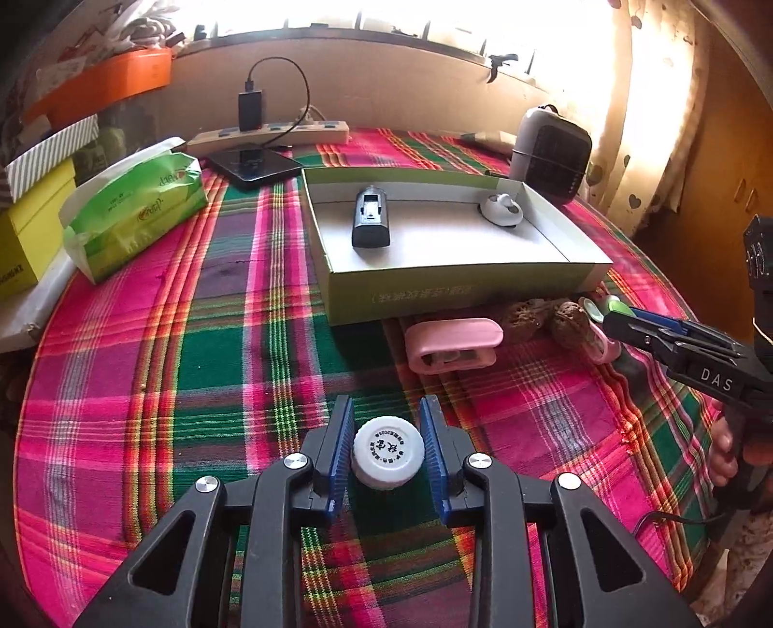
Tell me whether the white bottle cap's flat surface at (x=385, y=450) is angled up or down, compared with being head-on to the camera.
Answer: Up
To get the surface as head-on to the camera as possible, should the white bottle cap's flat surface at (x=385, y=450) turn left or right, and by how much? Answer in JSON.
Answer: {"turn": "left", "degrees": 5}
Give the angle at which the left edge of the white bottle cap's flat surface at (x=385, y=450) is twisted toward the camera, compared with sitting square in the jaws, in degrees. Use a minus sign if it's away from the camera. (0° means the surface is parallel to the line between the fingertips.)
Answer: 4
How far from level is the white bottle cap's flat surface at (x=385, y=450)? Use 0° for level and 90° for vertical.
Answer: 4°
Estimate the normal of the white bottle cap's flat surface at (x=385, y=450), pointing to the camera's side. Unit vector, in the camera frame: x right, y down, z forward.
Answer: [0.09, -0.64, -0.77]
